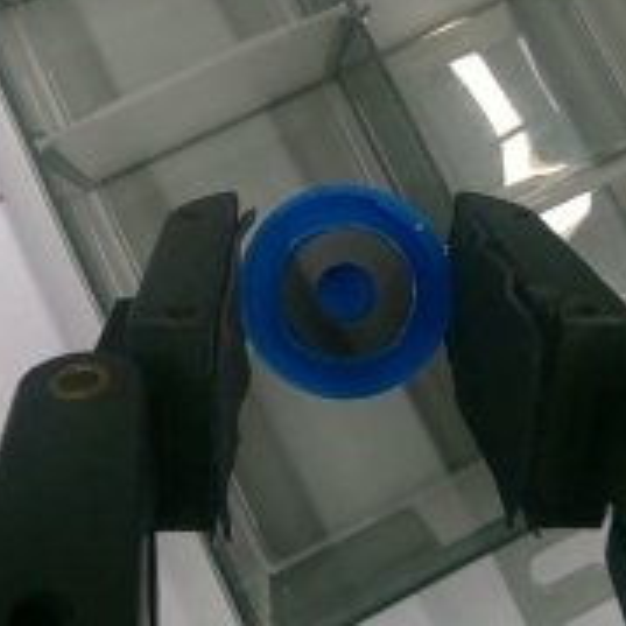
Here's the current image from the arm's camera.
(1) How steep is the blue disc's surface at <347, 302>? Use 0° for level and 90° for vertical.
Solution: 6 deg
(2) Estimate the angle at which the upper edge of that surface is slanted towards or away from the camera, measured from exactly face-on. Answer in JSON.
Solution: {"direction": "towards", "degrees": 6}
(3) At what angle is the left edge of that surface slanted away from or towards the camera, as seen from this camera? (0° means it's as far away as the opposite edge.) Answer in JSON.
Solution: {"direction": "towards", "degrees": 4}
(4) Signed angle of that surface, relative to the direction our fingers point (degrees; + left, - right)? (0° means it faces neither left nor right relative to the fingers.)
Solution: 2
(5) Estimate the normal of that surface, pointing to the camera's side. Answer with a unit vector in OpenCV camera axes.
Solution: [0.02, 0.12, -0.99]
